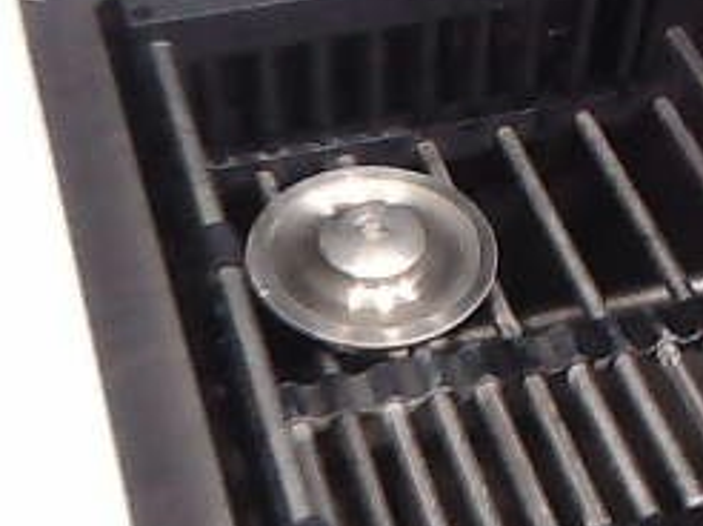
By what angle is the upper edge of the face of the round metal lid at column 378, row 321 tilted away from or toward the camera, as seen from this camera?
40 degrees away
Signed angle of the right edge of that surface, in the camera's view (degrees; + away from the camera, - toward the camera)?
1
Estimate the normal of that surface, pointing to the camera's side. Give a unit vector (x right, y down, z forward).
(0.00, -0.68, -0.73)
